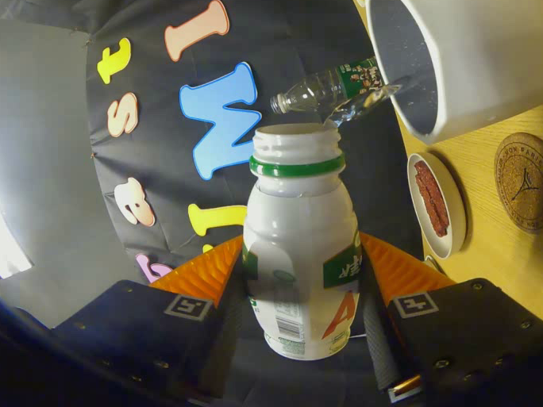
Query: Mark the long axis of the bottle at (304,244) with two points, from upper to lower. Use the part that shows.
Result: (291,123) and (319,359)
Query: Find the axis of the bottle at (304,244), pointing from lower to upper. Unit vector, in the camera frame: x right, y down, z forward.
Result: [-0.10, -0.96, -0.27]
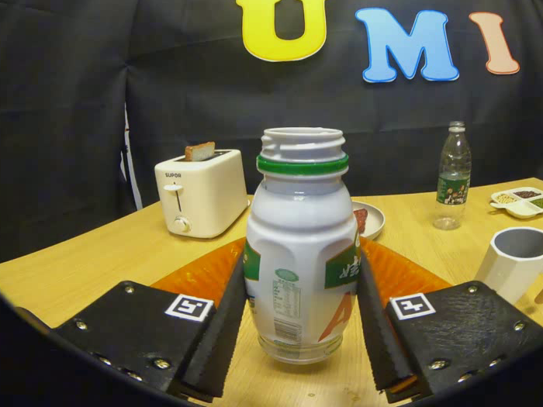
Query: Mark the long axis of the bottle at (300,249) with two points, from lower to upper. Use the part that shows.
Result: (291,363) and (308,128)
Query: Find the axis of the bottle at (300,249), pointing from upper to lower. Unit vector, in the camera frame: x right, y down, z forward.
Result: [-0.04, 0.97, 0.26]
